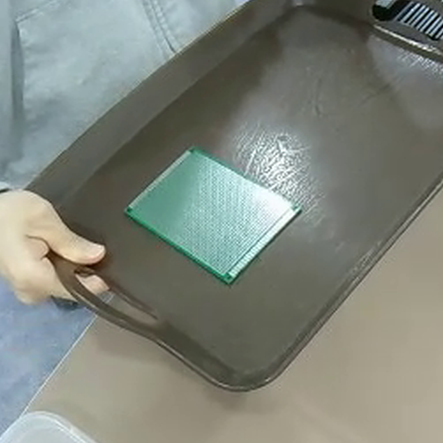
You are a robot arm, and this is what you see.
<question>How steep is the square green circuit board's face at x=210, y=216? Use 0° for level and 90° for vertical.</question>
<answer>3 degrees</answer>
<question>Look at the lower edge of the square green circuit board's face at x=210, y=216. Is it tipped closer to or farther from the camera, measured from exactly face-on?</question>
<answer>closer to the camera</answer>
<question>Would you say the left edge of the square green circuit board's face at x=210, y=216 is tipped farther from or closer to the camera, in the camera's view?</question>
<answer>farther from the camera</answer>
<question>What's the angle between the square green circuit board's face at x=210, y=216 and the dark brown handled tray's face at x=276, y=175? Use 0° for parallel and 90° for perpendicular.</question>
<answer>1 degree</answer>
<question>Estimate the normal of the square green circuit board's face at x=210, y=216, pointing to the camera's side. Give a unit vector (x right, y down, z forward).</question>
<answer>[-0.22, -0.60, -0.77]</answer>
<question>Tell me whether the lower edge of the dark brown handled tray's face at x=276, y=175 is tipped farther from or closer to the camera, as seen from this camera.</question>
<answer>closer to the camera</answer>
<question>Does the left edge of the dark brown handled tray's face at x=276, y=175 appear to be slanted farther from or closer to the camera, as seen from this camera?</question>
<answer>farther from the camera</answer>
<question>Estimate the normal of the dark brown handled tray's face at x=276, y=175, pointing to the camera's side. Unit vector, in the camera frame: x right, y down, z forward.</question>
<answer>[-0.24, -0.59, -0.77]</answer>
